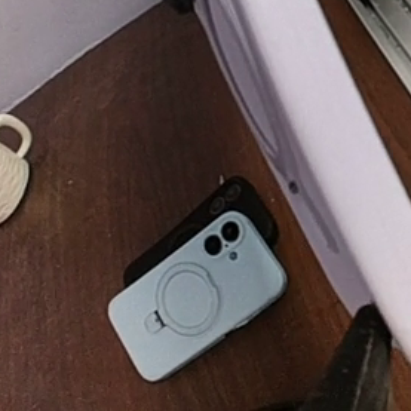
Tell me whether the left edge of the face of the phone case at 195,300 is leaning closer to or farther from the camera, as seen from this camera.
Farther from the camera

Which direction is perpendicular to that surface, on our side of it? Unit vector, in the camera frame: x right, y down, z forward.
[-0.47, -0.20, -0.86]

